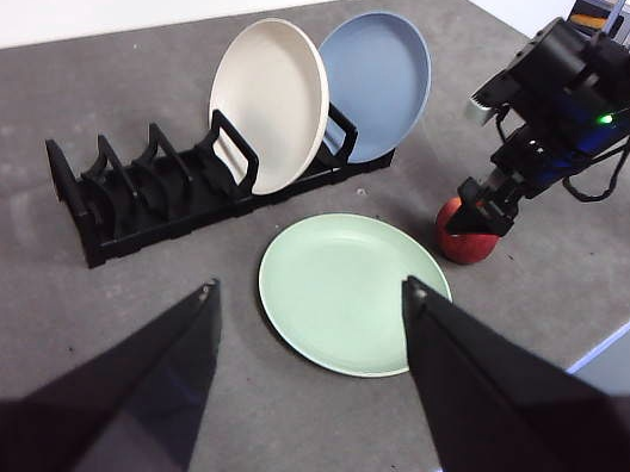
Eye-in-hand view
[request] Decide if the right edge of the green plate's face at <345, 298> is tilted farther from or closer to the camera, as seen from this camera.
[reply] farther from the camera
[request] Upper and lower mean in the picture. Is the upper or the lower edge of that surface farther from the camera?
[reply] the upper edge
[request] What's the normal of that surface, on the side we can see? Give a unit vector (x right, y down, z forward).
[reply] [0.16, -0.64, -0.75]
